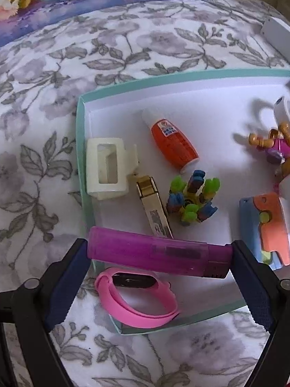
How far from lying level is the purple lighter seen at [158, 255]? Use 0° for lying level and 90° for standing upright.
3°
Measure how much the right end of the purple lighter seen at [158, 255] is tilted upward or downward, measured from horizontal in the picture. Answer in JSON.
{"direction": "down", "degrees": 9}
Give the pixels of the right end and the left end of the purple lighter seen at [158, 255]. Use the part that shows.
[231, 264] and [87, 240]
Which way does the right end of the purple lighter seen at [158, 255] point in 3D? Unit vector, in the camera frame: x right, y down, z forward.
[0.98, 0.18, -0.06]
